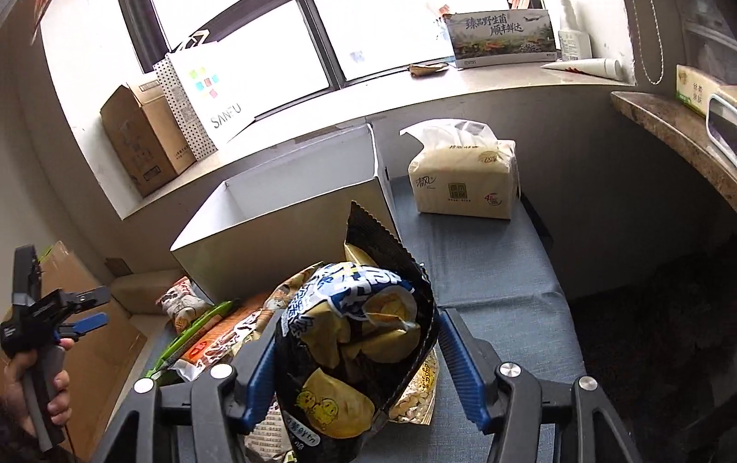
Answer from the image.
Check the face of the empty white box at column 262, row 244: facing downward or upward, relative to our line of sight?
downward
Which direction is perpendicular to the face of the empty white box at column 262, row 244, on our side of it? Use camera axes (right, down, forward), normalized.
(0.03, 0.58, -0.81)
